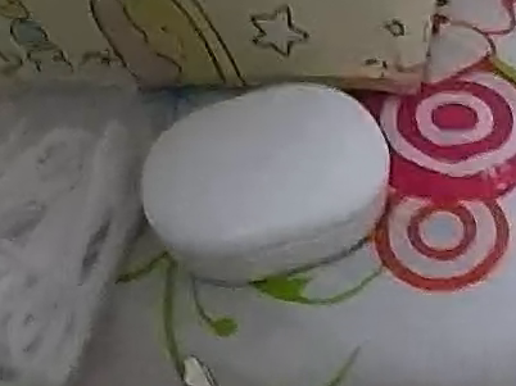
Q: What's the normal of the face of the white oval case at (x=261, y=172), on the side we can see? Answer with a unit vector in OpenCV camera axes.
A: (-0.19, -0.62, -0.76)
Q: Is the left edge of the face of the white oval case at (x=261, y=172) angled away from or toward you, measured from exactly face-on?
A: Away from me.
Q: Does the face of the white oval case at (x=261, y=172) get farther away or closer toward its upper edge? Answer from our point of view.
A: Farther away.
